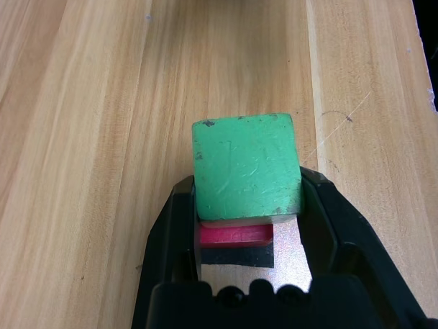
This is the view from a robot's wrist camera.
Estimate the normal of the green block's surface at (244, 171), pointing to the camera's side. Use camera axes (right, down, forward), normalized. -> x=-0.03, y=-0.28, z=-0.96
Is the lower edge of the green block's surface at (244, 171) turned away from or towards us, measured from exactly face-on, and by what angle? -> 15 degrees towards
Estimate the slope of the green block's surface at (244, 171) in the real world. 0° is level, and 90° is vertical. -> 4 degrees
